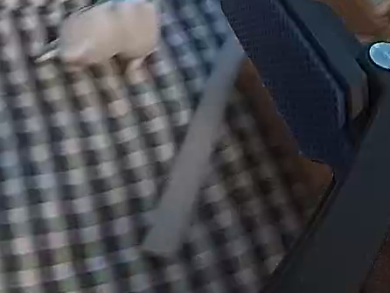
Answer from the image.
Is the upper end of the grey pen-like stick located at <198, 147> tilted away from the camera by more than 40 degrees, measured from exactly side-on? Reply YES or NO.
NO

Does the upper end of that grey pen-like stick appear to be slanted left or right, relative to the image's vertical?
Right

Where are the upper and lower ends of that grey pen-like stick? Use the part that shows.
<232, 35> and <155, 256>

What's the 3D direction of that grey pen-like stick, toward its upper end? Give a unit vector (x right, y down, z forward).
[0.25, -0.86, 0.46]

